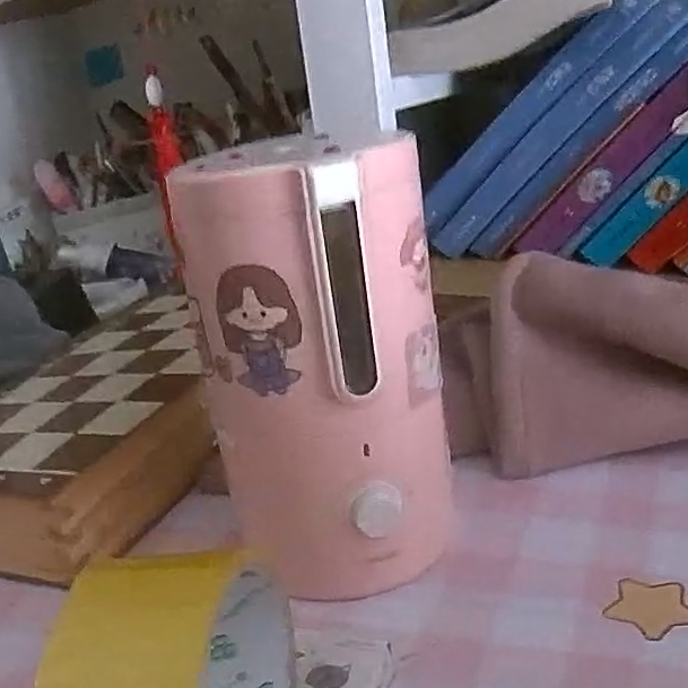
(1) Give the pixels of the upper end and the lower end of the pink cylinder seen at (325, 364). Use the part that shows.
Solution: (294, 135) and (360, 596)
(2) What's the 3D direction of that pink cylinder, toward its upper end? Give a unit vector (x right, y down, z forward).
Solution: [-0.13, -0.93, -0.34]
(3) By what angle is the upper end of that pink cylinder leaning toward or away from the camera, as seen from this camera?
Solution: toward the camera by 23 degrees
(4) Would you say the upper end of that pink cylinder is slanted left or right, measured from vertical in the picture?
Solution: left
